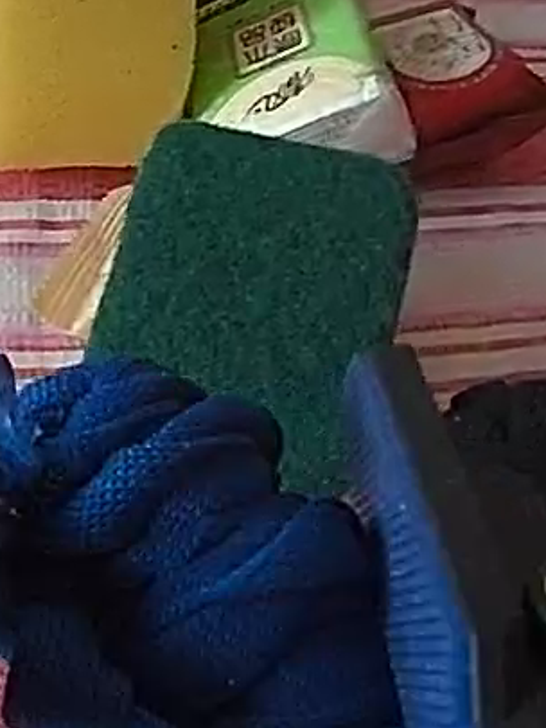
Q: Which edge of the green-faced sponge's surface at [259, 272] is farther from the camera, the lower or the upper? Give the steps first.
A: Normal (right, down, forward): x=-0.03, y=-0.24, z=-0.97
Result: Upper.
